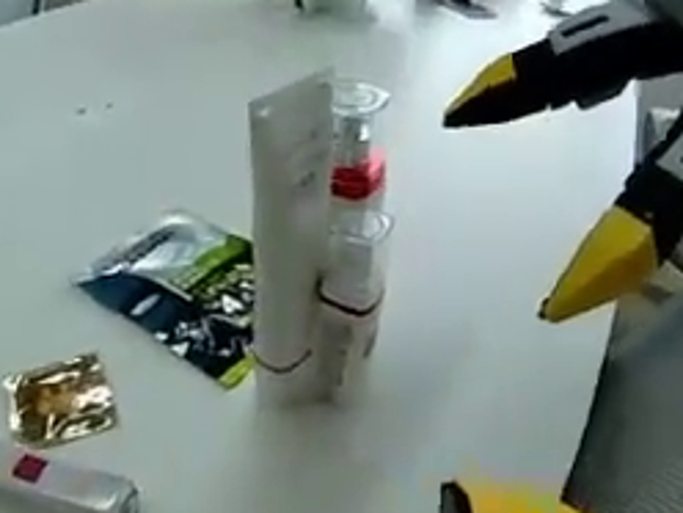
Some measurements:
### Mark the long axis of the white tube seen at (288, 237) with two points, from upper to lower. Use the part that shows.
(292, 72) and (277, 401)

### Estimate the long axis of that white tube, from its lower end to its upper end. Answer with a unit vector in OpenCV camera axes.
x=0.09, y=-0.82, z=-0.56

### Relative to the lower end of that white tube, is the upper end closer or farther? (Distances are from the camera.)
Closer

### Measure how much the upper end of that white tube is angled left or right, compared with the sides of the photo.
Right by 3°

